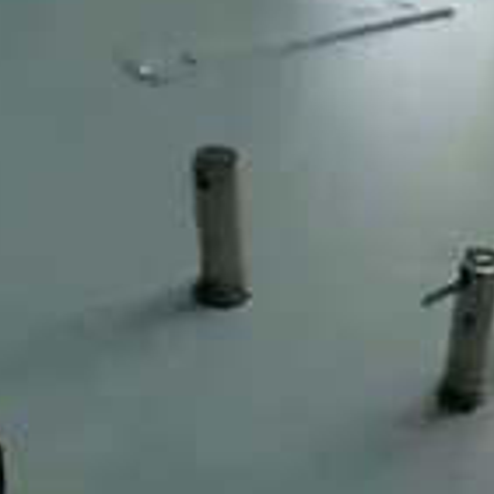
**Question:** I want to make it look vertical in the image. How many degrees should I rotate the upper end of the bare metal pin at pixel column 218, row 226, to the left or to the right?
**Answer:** Turn it 4° to the right

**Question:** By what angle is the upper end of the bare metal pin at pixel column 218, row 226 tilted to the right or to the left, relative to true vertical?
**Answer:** 0°

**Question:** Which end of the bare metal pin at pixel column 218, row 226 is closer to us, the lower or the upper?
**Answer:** The upper end

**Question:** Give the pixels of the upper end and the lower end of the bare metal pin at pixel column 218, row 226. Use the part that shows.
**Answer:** column 213, row 145 and column 224, row 307

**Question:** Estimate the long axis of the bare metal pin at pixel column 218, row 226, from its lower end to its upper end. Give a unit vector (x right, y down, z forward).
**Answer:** [-0.04, -0.82, -0.57]

